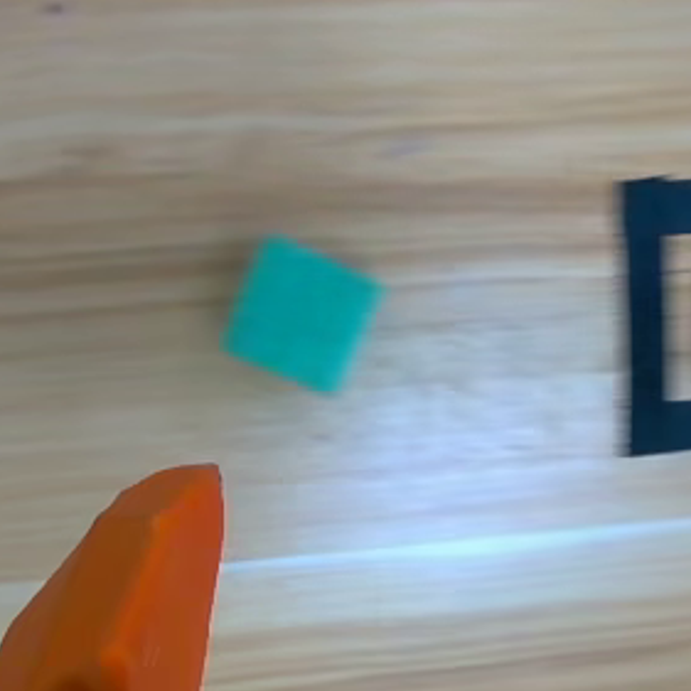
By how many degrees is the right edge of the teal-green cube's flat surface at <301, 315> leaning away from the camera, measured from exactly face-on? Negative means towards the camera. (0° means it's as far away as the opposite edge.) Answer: 1
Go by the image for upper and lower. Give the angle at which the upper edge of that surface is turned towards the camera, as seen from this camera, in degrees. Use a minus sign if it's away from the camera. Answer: 3
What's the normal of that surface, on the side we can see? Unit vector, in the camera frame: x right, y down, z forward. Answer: (0.06, 0.08, -0.99)
